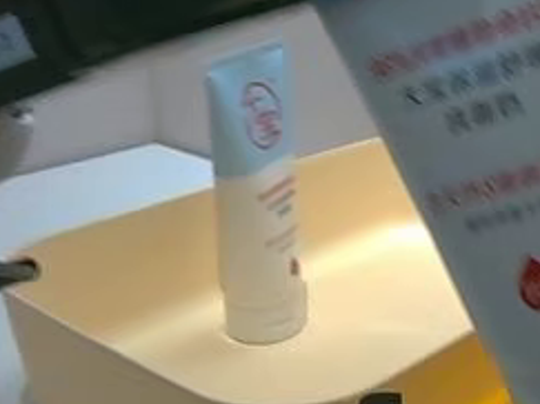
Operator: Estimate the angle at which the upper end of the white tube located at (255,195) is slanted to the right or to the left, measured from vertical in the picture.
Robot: 4 degrees left
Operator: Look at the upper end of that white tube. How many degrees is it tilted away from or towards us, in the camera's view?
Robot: 18 degrees towards
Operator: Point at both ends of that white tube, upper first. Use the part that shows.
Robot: (243,45) and (266,343)
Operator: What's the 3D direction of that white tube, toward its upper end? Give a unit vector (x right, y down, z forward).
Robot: [-0.06, -0.95, -0.31]
